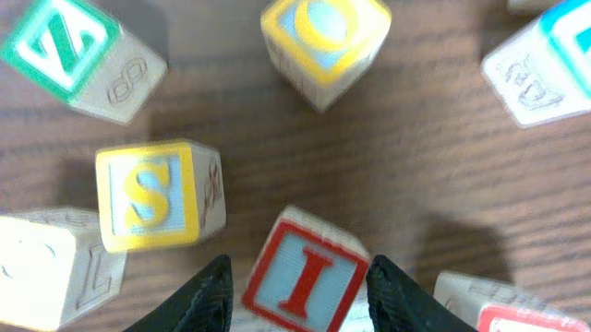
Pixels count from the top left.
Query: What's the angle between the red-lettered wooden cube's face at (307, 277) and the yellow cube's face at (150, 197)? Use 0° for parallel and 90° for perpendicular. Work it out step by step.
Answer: Normal (right, down, forward): (-0.07, -0.06, -1.00)
Other normal: (-0.04, -0.06, -1.00)
Result: 1 degree
